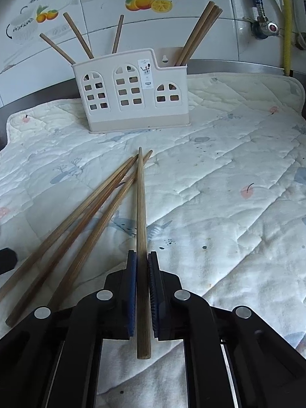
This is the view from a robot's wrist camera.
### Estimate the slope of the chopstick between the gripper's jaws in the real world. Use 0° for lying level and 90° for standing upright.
4 degrees

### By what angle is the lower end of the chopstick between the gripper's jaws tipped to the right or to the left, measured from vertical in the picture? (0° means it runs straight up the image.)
right by 1 degree

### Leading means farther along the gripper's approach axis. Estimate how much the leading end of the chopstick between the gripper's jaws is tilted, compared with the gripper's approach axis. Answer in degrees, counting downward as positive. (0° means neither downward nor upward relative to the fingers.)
-24

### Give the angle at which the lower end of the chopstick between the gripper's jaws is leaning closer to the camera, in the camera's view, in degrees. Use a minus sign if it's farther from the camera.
53

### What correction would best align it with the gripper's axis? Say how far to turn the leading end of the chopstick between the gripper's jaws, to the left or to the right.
0 degrees

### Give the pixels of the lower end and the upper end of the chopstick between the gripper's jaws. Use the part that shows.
[144, 359] and [139, 147]

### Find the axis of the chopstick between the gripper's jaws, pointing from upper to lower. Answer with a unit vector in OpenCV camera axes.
x=0.06, y=0.62, z=-0.79

